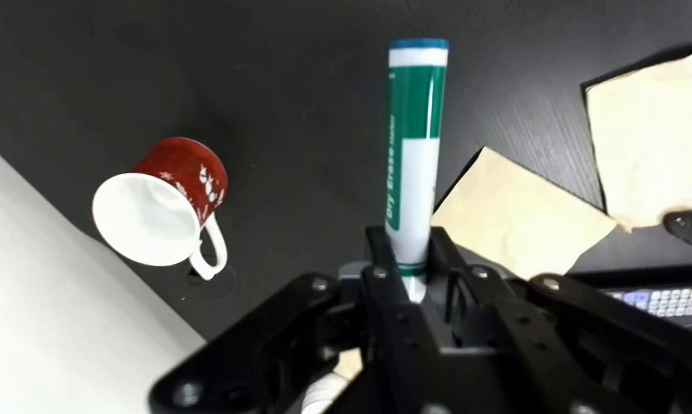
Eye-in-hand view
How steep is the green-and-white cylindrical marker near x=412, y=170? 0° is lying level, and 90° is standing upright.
5°
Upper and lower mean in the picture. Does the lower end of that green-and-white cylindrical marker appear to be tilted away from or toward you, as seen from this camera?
away
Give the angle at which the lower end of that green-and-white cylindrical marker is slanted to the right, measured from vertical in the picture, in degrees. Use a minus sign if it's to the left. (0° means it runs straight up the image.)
-2
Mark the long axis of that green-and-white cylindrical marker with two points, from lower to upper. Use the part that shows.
x=407, y=294 and x=418, y=39
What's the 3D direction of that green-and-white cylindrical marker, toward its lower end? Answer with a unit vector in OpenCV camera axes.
x=0.02, y=0.92, z=0.40
